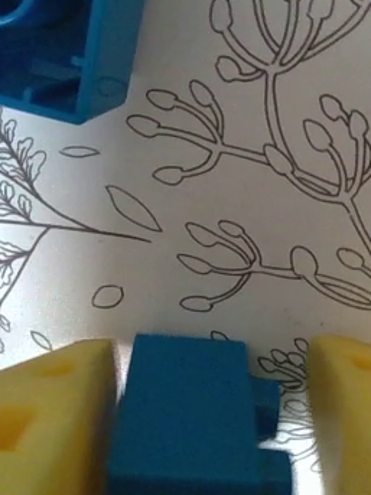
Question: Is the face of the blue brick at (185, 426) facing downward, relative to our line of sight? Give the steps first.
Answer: Normal (right, down, forward): x=0.01, y=-0.90, z=-0.43
Result: no

